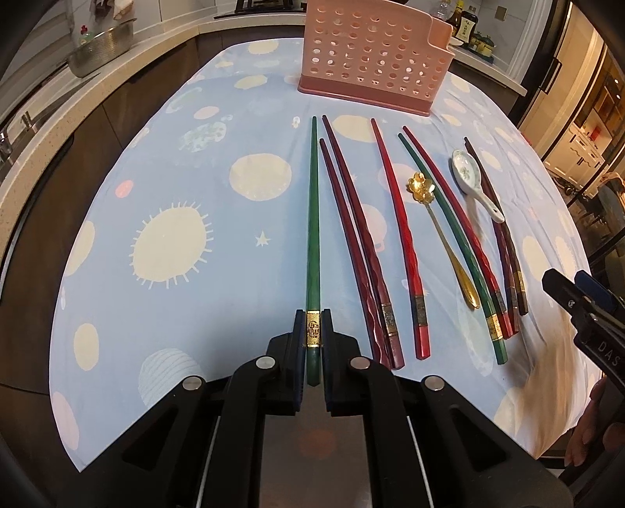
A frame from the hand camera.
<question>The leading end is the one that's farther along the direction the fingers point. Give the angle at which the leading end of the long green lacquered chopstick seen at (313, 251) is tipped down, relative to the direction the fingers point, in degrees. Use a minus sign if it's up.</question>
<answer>-45</answer>
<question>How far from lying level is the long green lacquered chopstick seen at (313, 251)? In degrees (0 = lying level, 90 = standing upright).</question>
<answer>2°</answer>
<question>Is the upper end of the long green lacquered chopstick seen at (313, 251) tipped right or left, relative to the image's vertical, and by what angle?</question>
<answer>0°</answer>
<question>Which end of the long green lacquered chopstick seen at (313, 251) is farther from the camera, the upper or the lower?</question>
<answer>upper</answer>
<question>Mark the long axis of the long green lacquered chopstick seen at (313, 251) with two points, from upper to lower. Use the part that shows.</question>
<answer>(313, 116) and (313, 386)</answer>
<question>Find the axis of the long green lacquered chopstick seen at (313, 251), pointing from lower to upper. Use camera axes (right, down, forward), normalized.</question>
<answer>(0.00, -0.87, 0.49)</answer>
